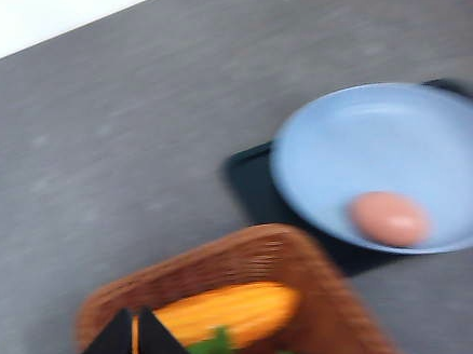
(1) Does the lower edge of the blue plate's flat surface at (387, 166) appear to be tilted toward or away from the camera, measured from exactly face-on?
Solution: toward
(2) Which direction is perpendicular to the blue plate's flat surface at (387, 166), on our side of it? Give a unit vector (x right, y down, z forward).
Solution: [-0.02, -0.63, -0.78]
